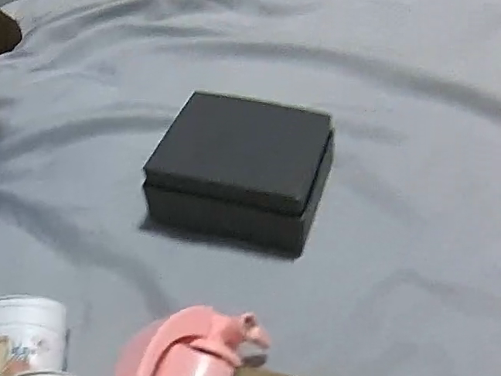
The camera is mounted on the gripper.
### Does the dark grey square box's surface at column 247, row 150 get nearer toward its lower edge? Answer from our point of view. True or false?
true

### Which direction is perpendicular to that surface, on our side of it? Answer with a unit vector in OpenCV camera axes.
(-0.03, -0.74, -0.67)

